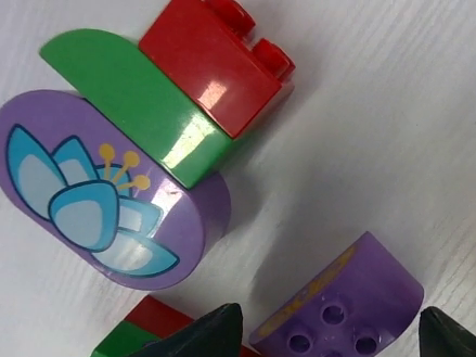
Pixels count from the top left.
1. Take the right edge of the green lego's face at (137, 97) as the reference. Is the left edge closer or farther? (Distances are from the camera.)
farther
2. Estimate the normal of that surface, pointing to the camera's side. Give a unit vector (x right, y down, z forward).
[-0.21, 0.19, -0.96]
